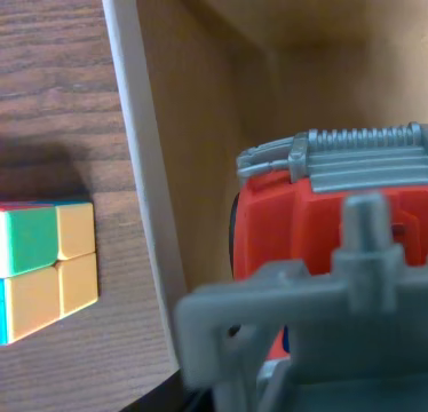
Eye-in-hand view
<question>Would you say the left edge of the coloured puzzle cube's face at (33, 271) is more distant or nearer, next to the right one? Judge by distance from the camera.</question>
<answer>Nearer.</answer>
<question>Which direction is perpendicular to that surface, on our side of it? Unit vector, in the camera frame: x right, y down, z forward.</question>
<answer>x=0.95, y=0.01, z=-0.30</answer>
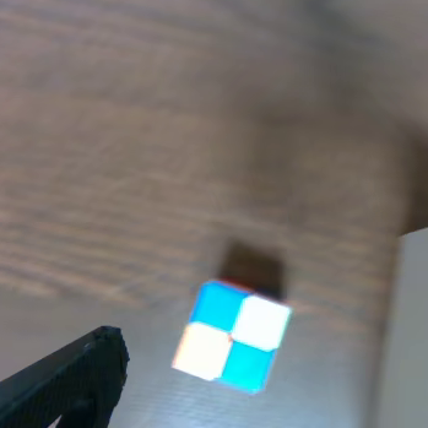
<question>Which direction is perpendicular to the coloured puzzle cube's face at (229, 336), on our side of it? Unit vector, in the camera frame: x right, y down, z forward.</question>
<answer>x=-0.16, y=-0.14, z=-0.98</answer>
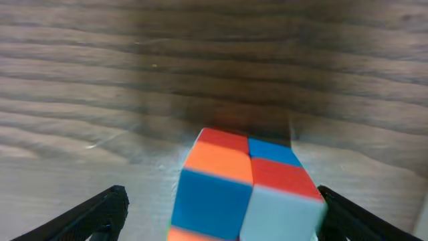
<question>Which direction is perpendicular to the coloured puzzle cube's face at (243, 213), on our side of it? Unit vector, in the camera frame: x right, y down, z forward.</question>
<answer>x=-0.09, y=0.21, z=-0.97</answer>
